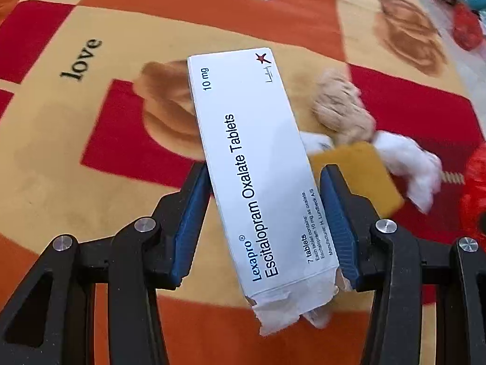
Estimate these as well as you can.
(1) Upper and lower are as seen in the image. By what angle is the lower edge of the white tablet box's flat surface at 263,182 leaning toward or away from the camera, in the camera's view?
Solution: Toward the camera by 14°.
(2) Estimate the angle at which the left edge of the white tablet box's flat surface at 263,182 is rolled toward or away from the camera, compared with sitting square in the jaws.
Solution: Toward the camera by 12°.
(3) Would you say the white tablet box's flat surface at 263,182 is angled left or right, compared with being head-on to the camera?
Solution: Right.
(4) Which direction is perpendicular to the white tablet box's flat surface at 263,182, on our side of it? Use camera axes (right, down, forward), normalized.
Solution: x=0.15, y=-0.23, z=-0.96
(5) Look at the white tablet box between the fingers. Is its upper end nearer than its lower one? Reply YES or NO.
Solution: NO
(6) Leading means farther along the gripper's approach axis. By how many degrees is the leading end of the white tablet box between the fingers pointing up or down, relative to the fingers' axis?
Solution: Up by 49°.
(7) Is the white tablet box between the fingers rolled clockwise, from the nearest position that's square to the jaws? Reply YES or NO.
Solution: NO
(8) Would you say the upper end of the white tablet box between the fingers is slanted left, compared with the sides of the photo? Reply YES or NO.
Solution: YES
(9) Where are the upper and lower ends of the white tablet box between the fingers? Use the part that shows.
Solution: 229,46 and 305,325
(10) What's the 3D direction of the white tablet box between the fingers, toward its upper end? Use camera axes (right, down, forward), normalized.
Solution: x=-0.23, y=-0.95, z=0.19
